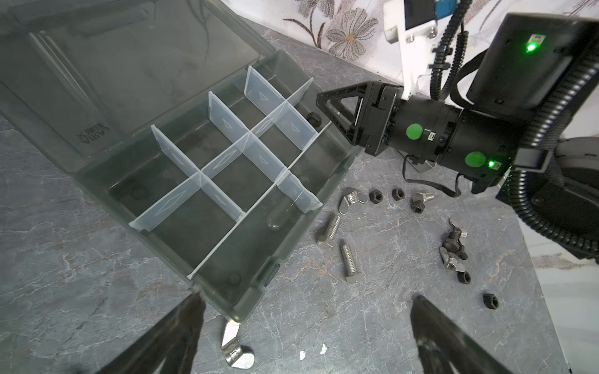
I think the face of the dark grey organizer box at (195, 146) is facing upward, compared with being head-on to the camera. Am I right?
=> Yes
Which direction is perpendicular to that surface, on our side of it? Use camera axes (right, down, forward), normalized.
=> [0.38, -0.31, -0.87]
